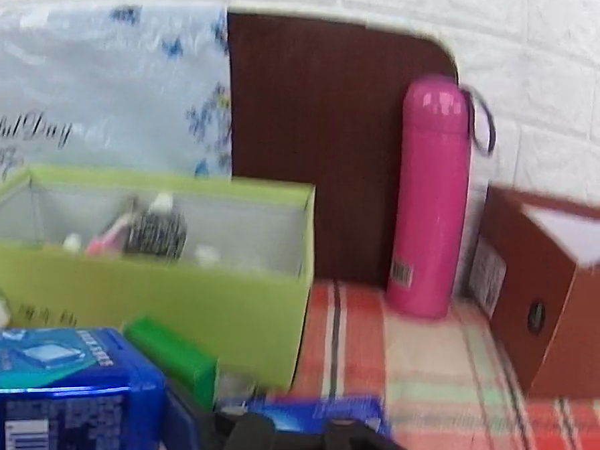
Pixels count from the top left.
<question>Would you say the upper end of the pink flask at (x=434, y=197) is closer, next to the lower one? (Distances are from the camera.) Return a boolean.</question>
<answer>True</answer>
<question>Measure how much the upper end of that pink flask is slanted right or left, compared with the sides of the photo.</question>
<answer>Right by 6°.</answer>
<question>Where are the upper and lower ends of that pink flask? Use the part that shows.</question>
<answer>(x=440, y=76) and (x=414, y=316)</answer>
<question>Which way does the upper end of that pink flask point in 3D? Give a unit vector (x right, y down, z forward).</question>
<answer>x=0.09, y=-0.96, z=-0.26</answer>
